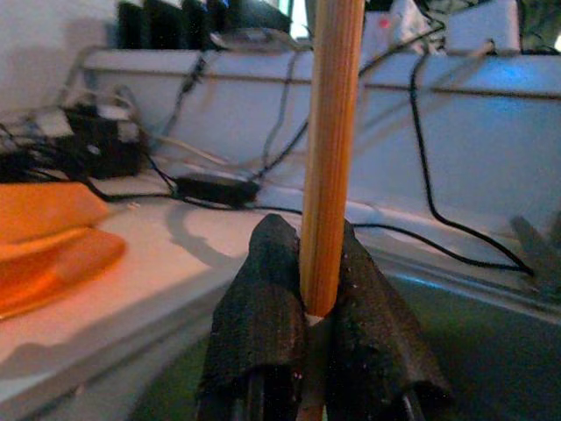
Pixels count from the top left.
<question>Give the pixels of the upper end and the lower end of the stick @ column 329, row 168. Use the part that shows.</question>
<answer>column 339, row 0 and column 319, row 322</answer>
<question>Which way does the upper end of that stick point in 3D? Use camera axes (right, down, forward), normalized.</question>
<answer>[0.06, -1.00, -0.06]</answer>
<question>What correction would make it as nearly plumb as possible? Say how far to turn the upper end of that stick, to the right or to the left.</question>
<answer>turn it to the right by 4 degrees</answer>
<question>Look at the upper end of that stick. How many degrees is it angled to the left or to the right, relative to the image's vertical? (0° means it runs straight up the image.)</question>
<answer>to the right by 4 degrees</answer>
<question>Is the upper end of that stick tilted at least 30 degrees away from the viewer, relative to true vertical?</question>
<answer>no</answer>
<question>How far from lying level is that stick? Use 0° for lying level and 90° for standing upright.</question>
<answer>76 degrees</answer>
